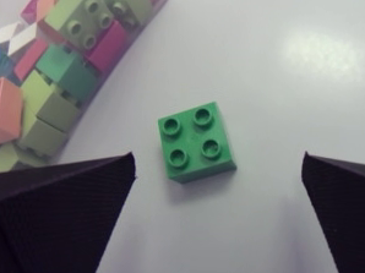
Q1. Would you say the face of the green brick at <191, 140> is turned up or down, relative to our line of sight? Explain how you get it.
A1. Normal (right, down, forward): (-0.26, -0.25, -0.93)
Result: Up.

